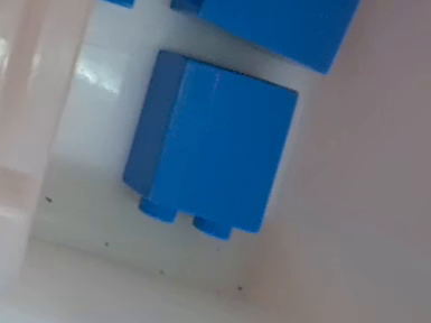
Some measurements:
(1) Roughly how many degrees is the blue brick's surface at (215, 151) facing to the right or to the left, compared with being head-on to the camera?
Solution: 30° right
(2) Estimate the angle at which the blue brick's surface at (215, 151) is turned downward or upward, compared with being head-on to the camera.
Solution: 16° down
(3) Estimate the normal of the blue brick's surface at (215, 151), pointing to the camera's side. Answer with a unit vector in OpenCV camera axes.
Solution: [0.48, 0.26, -0.84]
